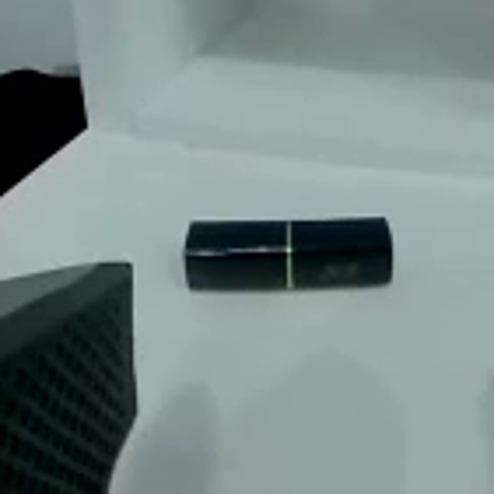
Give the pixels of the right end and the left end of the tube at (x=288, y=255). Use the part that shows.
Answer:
(x=391, y=250) and (x=183, y=256)
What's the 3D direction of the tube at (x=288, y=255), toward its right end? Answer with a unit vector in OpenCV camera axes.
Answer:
(1.00, -0.01, -0.07)
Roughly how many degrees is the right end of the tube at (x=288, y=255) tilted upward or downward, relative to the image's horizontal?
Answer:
2 degrees up
